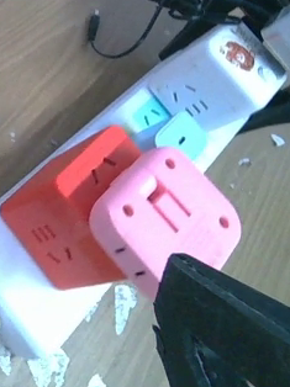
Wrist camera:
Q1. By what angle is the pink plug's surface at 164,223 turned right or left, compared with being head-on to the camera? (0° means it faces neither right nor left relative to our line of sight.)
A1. Right by 45 deg

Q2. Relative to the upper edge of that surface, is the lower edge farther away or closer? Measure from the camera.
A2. Closer

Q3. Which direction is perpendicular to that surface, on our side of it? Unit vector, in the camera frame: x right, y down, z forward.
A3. (0.66, -0.27, -0.70)

